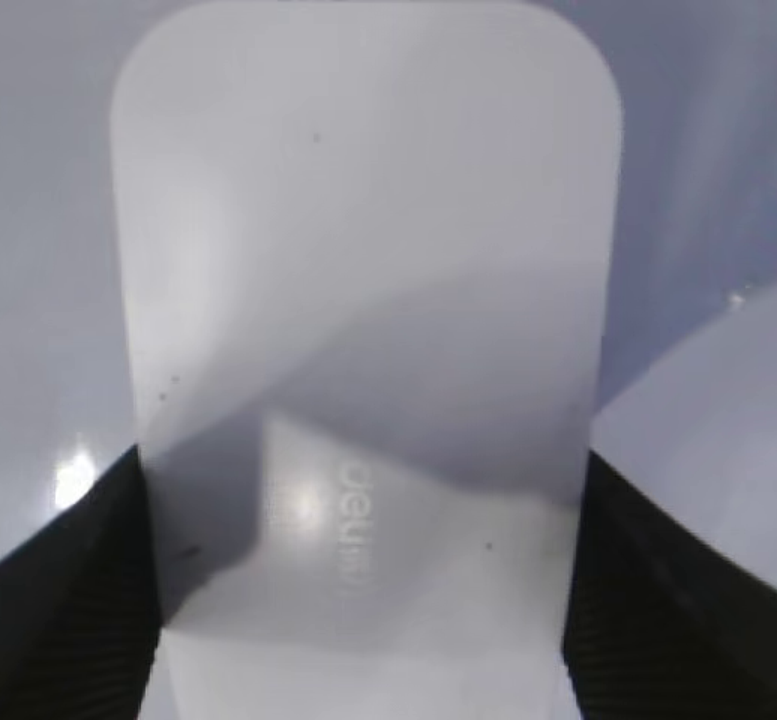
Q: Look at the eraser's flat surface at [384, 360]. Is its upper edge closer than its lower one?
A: Yes
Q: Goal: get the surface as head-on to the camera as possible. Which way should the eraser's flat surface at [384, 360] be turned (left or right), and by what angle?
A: 0°
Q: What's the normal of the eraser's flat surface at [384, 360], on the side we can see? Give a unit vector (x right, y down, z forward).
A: [0.00, 0.33, -0.94]
